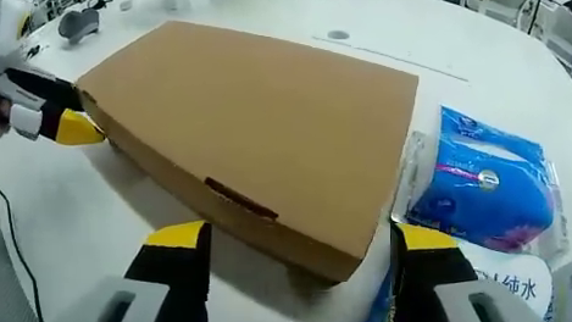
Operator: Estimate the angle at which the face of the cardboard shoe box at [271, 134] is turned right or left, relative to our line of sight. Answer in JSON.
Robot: {"direction": "left", "degrees": 7}
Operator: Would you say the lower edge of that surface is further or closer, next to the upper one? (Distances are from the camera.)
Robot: Closer.
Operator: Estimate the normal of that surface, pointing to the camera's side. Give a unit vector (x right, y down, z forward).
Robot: [-0.04, -0.60, -0.80]
